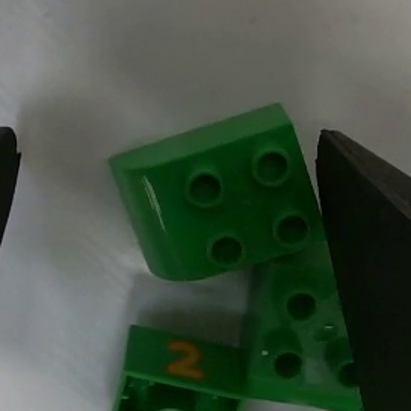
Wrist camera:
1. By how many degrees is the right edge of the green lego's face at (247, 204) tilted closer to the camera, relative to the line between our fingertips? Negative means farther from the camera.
0
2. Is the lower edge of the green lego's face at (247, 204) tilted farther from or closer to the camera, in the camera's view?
Farther
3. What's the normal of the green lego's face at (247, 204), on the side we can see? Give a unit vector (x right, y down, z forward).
[0.02, 0.38, -0.93]
